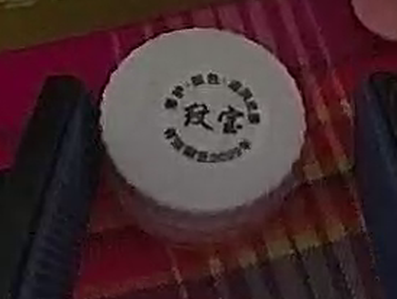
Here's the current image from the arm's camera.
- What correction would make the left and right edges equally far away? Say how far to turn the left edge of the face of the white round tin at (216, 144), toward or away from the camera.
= Turn it 5 degrees away from the camera.
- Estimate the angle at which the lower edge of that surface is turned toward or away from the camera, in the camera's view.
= 21 degrees toward.
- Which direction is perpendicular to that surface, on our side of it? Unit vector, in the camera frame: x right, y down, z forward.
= [0.06, -0.36, -0.93]
